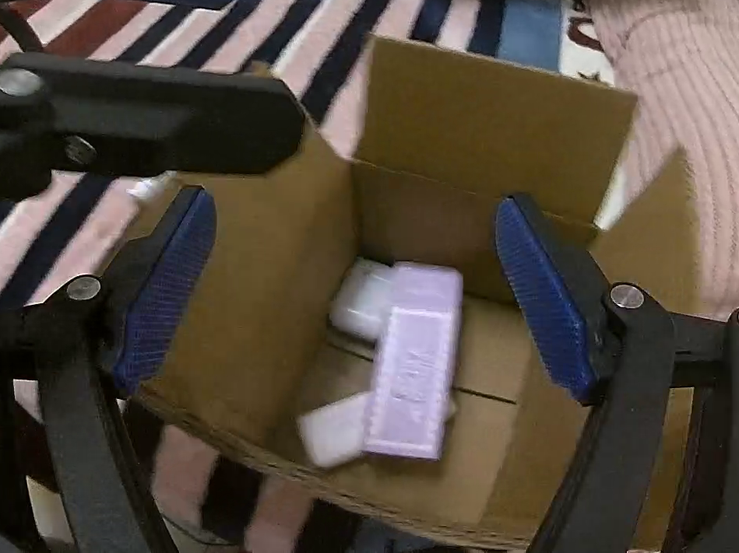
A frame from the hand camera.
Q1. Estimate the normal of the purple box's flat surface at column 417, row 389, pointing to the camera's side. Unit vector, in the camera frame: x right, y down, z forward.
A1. x=-0.08, y=-0.32, z=-0.94

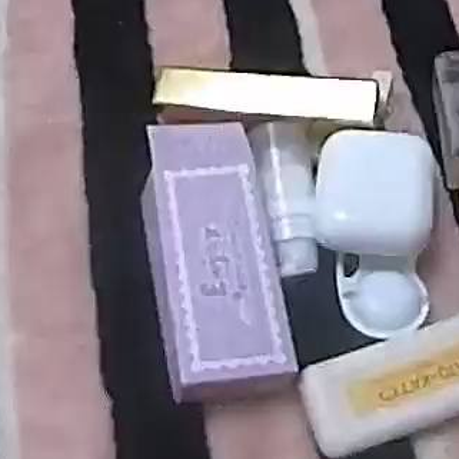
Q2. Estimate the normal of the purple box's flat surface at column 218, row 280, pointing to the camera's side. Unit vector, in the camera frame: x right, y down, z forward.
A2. x=0.08, y=-0.42, z=-0.90

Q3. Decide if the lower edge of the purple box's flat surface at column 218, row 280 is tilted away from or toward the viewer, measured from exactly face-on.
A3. Toward the viewer.

